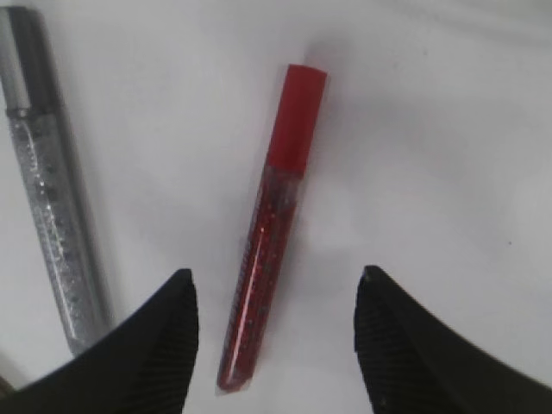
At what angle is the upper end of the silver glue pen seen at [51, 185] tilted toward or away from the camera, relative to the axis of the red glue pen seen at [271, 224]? Away by 10 deg.
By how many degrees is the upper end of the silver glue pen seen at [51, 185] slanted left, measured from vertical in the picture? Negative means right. 13
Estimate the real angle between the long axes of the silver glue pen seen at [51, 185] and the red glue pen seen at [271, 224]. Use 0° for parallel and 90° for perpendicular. 17 deg.
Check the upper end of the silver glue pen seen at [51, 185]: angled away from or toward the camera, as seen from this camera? Toward.
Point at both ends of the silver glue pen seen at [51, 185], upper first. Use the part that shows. [11, 7] and [88, 350]
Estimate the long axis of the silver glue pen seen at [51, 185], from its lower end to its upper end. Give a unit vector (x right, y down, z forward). (-0.07, -0.95, -0.32)
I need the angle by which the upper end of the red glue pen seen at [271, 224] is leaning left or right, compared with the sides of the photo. Right by 14 deg.
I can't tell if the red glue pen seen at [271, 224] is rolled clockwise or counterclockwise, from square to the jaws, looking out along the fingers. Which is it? Clockwise.
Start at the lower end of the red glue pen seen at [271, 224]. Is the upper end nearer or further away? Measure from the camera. Nearer.
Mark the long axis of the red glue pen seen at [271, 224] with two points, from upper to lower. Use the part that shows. [309, 67] and [229, 393]
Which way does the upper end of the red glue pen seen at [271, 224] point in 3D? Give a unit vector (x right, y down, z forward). (0.22, -0.91, -0.35)
